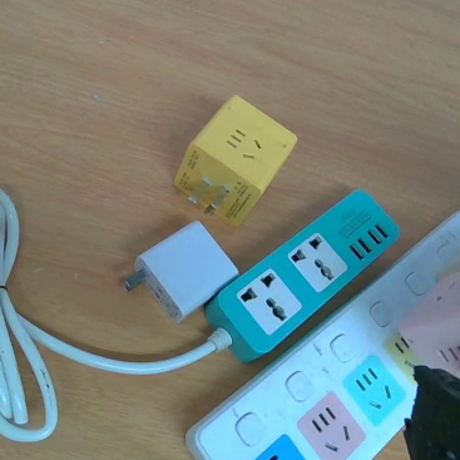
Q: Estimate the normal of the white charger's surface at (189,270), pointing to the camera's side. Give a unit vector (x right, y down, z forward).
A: [0.29, -0.42, -0.86]
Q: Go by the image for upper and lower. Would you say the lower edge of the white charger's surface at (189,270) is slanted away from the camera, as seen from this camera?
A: No
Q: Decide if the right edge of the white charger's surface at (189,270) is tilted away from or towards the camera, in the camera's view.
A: Away
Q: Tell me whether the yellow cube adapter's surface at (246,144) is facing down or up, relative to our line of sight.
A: Up
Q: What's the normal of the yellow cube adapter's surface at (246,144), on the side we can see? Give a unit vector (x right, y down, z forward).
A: [0.30, -0.42, -0.86]
